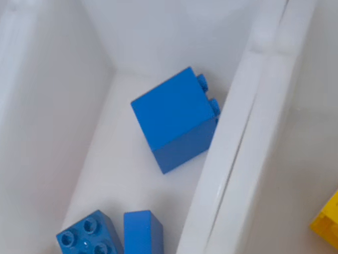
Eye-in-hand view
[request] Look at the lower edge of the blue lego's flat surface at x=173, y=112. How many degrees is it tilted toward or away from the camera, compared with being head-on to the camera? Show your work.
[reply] Normal (right, down, forward): (-0.21, -0.41, -0.89)
Result: toward by 27°
